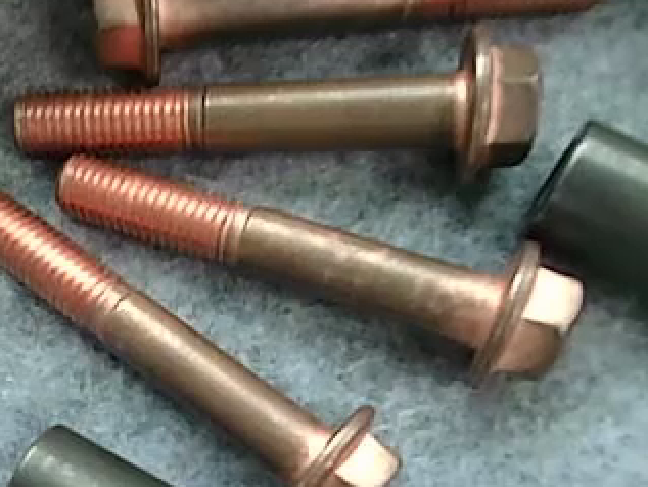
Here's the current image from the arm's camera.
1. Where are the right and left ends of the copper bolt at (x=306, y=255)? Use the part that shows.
(x=568, y=335) and (x=59, y=179)
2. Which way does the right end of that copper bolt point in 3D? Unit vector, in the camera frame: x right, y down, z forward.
x=0.94, y=0.30, z=-0.13
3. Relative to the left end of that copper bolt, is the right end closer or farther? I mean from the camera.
Closer
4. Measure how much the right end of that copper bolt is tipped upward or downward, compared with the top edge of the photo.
Down by 17°
